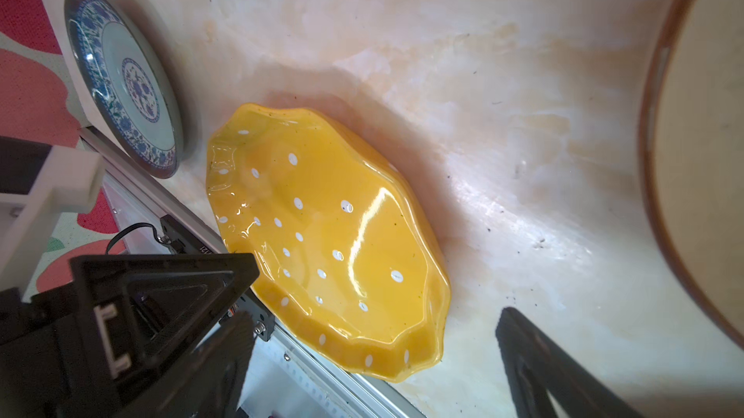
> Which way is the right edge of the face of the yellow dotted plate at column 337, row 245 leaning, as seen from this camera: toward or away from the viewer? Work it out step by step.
Normal (right, down, forward): (-0.48, 0.48, -0.73)
Result: toward
